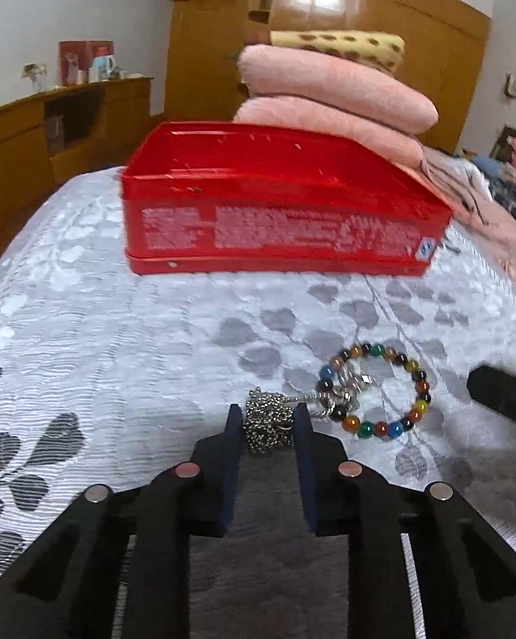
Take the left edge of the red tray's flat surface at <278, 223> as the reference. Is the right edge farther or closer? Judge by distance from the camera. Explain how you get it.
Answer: Normal (right, down, forward): [0.16, 0.71, -0.69]
Result: farther
